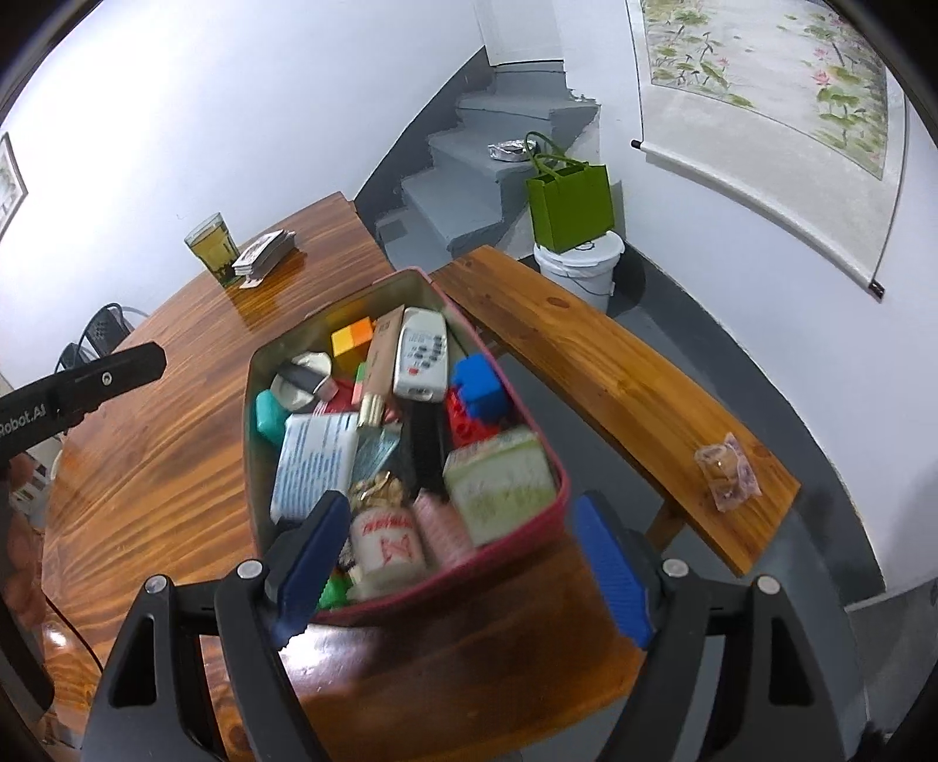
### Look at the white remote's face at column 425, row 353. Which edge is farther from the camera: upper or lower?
upper

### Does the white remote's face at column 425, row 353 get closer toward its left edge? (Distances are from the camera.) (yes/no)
yes

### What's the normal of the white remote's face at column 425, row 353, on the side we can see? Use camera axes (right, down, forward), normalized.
[0.24, -0.73, -0.65]

